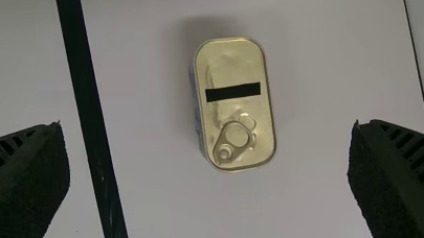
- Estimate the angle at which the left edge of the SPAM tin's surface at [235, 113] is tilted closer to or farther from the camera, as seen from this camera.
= Closer by 13 degrees.
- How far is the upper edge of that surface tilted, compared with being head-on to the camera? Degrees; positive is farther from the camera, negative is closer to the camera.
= 3
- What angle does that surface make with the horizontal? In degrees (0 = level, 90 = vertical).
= 1 degree.
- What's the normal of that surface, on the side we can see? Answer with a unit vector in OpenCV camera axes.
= [0.17, -0.04, -0.99]
